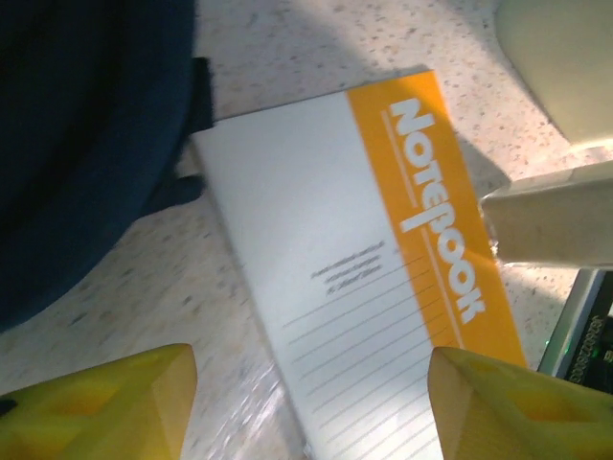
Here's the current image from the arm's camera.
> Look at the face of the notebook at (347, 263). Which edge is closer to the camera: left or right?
the left edge
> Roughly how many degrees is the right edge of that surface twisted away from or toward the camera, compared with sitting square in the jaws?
24 degrees away from the camera
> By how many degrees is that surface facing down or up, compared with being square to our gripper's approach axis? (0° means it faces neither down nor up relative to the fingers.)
31 degrees up
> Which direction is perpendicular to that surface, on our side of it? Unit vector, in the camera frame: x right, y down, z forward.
x=0.39, y=-0.06, z=-0.92
